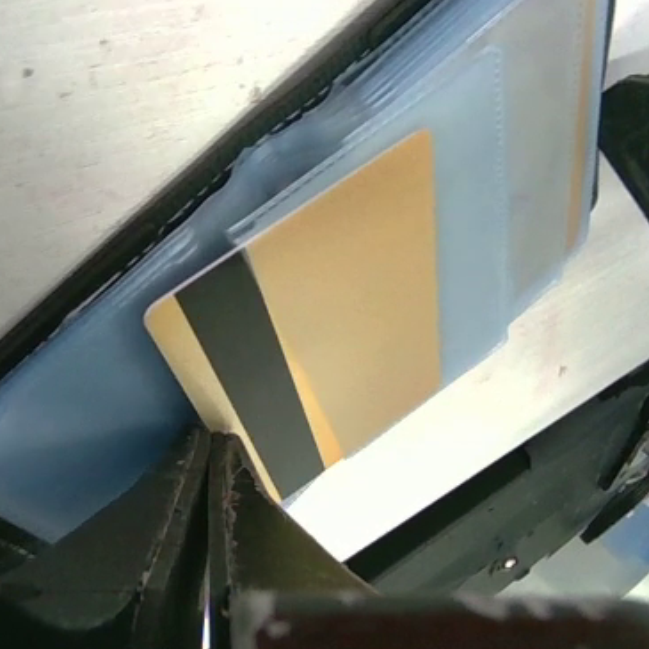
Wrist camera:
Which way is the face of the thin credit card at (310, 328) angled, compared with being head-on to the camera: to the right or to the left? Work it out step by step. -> Normal (right, down, forward): x=0.64, y=0.52, z=-0.56
Result: To the right.
